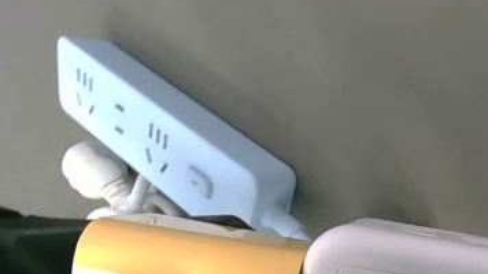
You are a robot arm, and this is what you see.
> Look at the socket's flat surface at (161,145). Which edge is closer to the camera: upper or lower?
The upper edge.
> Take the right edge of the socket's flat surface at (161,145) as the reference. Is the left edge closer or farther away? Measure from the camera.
Farther away.
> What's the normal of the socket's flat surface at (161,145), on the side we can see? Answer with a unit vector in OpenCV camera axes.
[-0.79, 0.10, -0.61]
